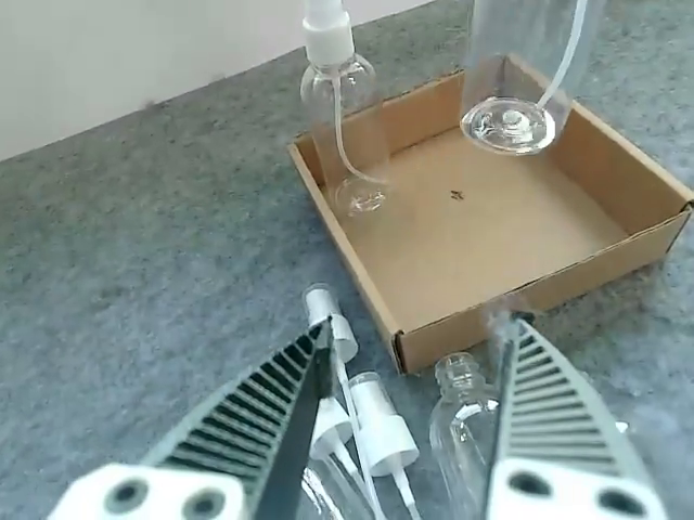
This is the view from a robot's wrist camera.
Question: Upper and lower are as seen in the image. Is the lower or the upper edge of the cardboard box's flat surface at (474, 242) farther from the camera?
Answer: Upper

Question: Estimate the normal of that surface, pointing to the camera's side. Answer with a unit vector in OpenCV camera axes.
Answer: (-0.19, -0.58, -0.79)

